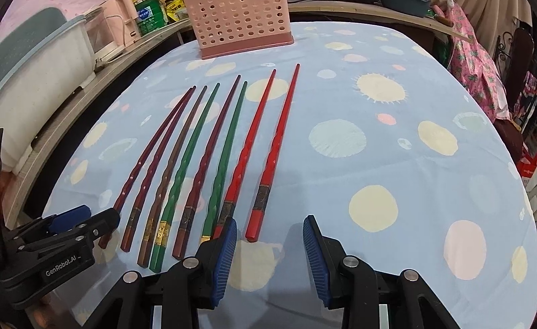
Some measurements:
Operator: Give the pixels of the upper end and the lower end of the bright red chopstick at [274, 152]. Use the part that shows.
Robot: [298, 64] and [250, 241]
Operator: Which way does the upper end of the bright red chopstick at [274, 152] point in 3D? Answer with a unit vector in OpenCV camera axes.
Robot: [0.22, -0.78, 0.59]
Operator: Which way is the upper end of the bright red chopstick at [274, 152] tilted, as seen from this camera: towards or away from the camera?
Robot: Away.
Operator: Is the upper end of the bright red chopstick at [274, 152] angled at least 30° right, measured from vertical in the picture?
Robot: No.
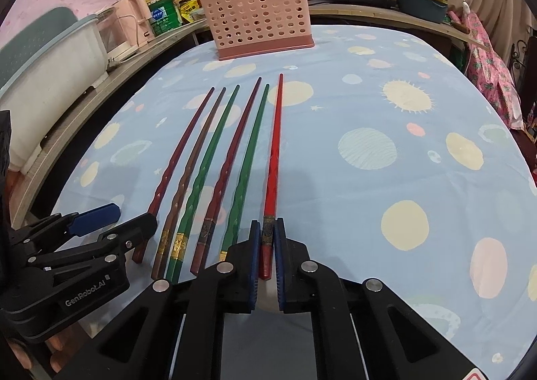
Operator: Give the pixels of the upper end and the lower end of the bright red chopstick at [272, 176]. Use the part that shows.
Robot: [281, 73] and [264, 279]
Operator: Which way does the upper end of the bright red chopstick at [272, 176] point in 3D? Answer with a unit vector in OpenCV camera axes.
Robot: [0.08, -0.84, 0.54]
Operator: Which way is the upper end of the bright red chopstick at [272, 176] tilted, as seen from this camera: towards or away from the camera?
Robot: Away.
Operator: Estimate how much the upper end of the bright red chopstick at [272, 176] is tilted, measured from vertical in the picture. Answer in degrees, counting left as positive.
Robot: -5
